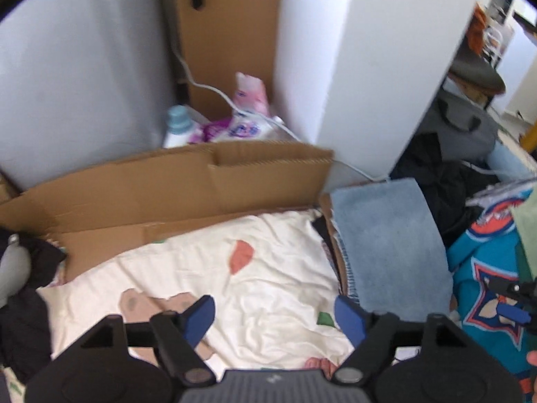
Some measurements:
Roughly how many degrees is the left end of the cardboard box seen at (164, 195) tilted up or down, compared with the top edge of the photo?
Down by 13°
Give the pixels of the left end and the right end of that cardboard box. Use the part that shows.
(3, 242) and (336, 168)
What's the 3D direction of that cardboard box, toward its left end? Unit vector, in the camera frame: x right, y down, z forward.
[-0.99, 0.15, 0.00]
